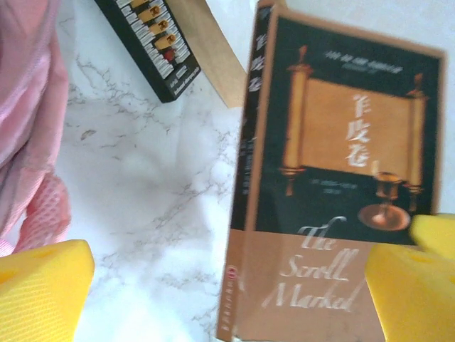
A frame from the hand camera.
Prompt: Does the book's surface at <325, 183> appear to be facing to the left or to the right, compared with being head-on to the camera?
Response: To the right.

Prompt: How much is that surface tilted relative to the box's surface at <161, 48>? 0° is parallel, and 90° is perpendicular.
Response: 40°.

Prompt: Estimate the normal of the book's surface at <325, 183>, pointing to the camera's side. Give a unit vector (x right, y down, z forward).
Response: x=0.25, y=-0.07, z=-0.97

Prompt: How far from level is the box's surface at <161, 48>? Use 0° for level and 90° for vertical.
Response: 3°.

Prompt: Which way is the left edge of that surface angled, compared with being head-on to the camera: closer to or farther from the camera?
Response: Closer to the camera.

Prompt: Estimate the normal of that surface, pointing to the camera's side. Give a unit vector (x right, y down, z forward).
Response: x=0.81, y=0.00, z=-0.58

